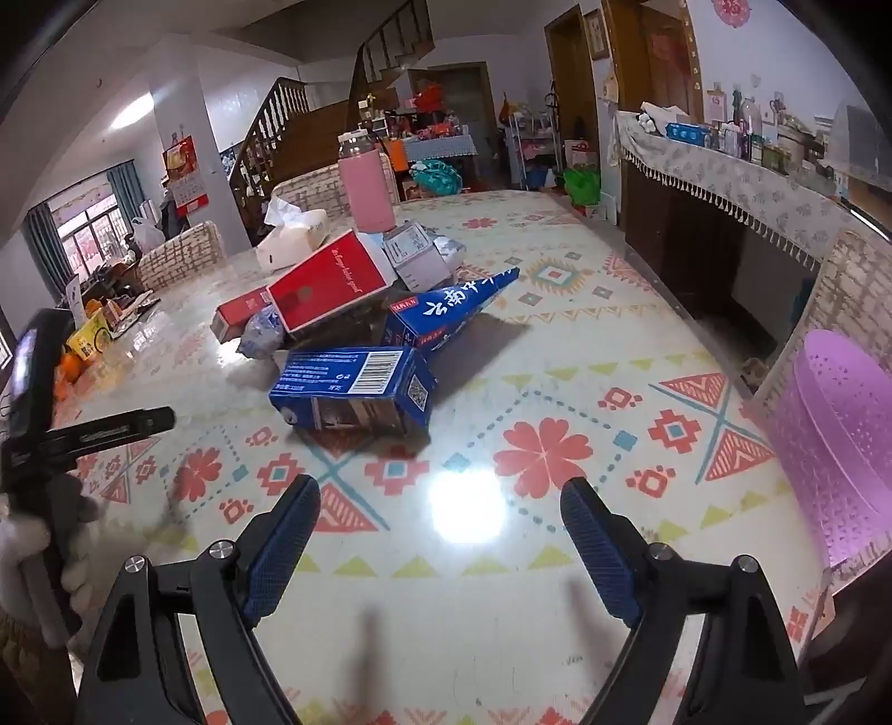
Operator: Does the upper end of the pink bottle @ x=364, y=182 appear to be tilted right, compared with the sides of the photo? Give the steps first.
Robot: Ends: upper x=350, y=131; lower x=378, y=233
Result: No.
